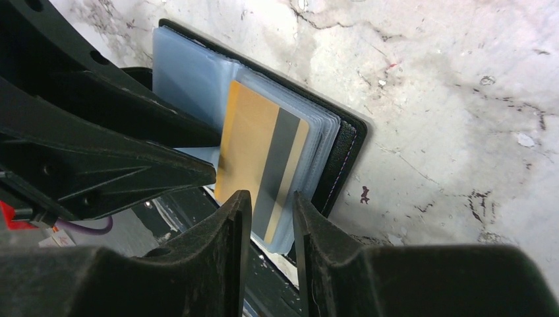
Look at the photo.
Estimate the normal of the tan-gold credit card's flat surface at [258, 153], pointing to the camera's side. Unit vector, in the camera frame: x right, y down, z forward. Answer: x=-0.64, y=0.30, z=-0.71
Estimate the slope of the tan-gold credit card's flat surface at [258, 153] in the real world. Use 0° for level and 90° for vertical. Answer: 1°.
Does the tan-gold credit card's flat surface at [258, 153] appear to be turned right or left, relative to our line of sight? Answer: Left.
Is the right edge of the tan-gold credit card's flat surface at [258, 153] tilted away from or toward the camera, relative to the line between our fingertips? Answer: Toward the camera.
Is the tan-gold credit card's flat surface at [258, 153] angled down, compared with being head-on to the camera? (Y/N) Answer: Y
